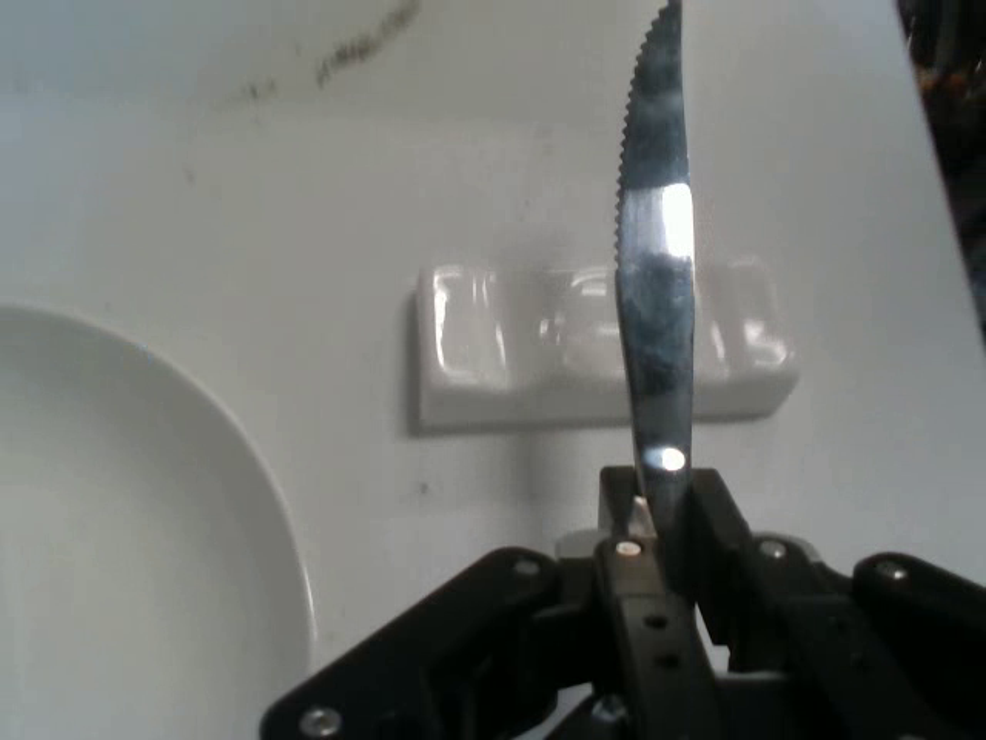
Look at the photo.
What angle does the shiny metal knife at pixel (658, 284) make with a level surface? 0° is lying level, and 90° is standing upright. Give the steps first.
Ends: lower (664, 551); upper (654, 2)
Axis, upper to lower (right, down, forward): x=0.00, y=1.00, z=-0.09
Up: x=0.10, y=-0.38, z=-0.92
Result: 17 degrees
